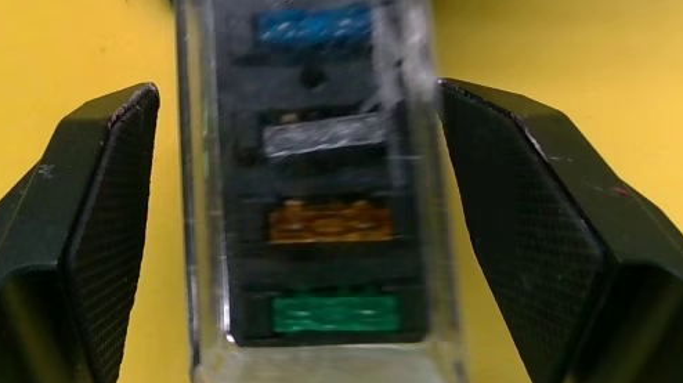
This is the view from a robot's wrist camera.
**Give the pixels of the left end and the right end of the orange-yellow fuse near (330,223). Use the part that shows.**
(269,225) and (392,221)

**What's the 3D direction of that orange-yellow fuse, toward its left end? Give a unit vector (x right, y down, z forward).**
[-1.00, 0.06, -0.05]

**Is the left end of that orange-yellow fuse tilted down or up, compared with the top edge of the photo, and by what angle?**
Down by 2°.

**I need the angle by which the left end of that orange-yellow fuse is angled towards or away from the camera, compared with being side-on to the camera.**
Towards the camera by 1°.

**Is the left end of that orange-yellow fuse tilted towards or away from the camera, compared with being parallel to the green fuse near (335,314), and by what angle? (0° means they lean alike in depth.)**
Away from the camera by 2°.

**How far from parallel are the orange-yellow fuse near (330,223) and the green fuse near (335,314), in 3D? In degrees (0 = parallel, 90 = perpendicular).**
2°.

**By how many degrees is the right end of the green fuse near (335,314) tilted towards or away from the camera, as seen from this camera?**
Away from the camera by 3°.

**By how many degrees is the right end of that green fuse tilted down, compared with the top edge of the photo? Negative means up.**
-1

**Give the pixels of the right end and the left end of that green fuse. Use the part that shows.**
(399,313) and (273,314)

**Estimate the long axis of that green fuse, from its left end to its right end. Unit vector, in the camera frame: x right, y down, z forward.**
[1.00, -0.04, 0.08]

